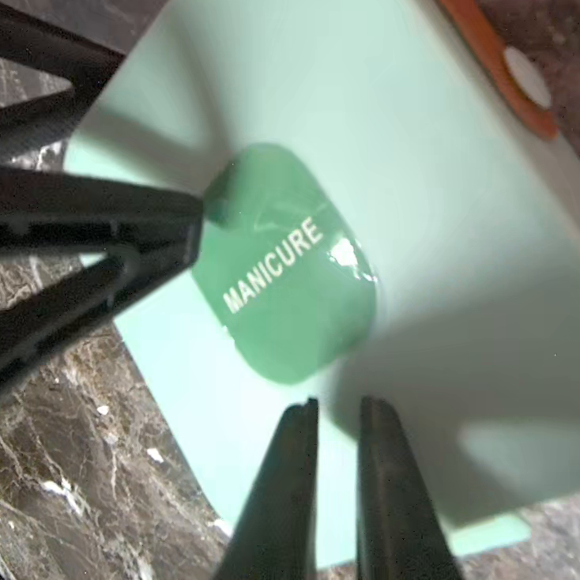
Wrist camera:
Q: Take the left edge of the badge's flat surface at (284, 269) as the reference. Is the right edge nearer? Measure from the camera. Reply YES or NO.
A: YES
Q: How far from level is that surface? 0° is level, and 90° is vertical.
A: 1 degree
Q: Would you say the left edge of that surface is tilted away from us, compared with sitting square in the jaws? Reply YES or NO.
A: YES
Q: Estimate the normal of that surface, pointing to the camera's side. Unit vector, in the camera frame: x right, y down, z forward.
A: [-0.57, 0.39, -0.73]
